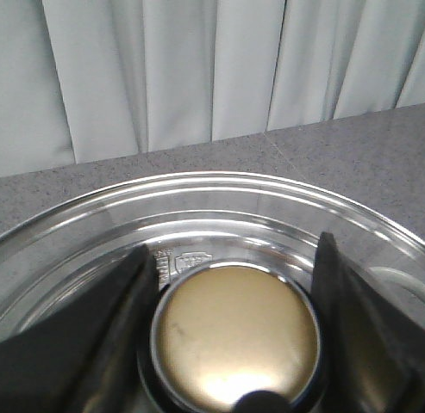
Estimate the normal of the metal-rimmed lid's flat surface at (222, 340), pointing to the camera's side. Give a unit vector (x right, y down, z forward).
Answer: (-0.02, -0.72, -0.70)
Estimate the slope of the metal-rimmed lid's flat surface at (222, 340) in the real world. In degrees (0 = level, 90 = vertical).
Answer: 5°
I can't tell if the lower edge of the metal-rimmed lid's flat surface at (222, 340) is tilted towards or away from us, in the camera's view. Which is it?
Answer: towards
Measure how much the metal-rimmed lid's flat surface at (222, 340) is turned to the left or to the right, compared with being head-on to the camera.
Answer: 1° left
